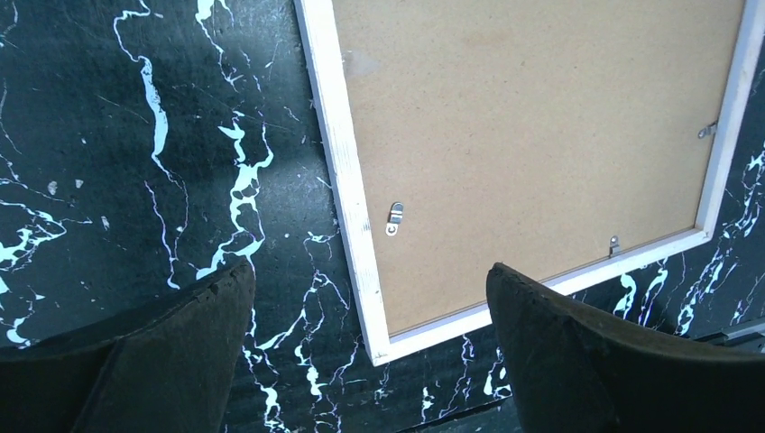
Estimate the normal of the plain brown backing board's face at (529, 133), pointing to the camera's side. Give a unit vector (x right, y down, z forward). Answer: (0.33, 0.35, -0.88)
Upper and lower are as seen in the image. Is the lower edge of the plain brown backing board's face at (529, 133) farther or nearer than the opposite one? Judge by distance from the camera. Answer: farther
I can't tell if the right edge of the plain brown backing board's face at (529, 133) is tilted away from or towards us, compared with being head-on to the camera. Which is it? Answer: away
